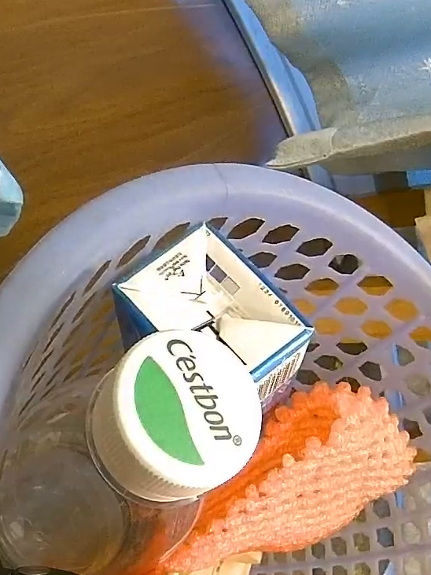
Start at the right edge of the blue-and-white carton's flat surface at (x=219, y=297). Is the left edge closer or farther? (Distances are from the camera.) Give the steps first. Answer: Normal (right, down, forward): (0.29, -0.57, -0.77)
Result: closer
